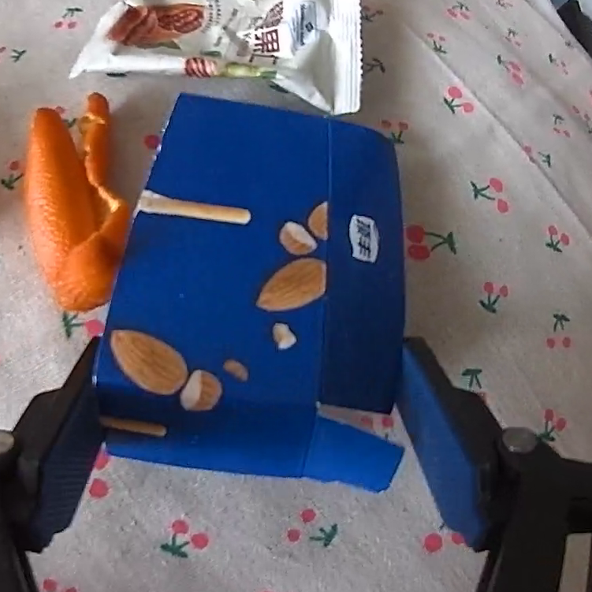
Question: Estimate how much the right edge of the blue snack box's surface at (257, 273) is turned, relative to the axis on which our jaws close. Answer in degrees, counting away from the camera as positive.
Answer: 8

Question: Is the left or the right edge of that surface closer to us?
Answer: The left edge

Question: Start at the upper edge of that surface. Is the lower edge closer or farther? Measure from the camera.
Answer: Closer

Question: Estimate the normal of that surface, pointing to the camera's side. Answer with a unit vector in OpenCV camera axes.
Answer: [0.23, -0.37, -0.90]

